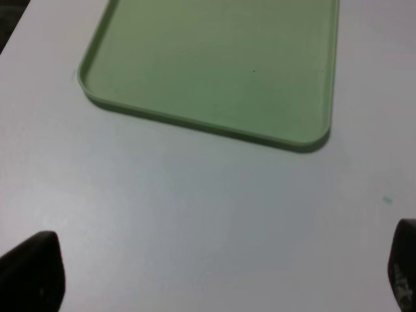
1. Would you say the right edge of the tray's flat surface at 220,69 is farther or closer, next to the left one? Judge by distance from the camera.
farther
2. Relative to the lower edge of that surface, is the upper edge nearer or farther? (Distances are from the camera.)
farther
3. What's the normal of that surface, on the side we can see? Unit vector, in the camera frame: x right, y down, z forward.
[0.10, -0.45, -0.89]
